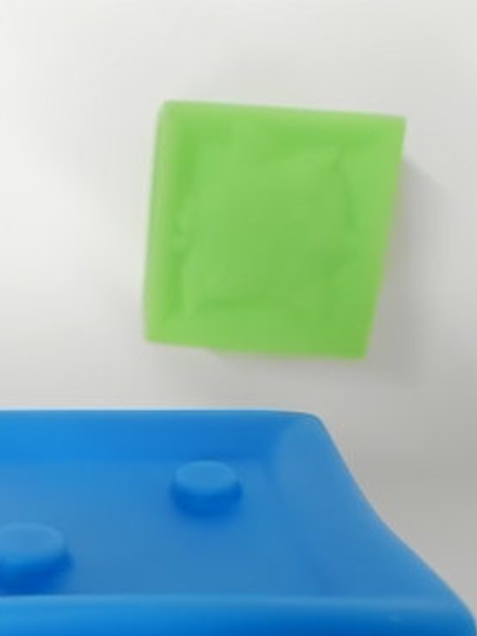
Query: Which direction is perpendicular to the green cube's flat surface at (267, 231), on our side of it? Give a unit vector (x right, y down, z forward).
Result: (0.13, 0.20, -0.97)
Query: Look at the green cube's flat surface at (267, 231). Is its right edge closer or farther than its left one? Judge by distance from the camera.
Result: Farther
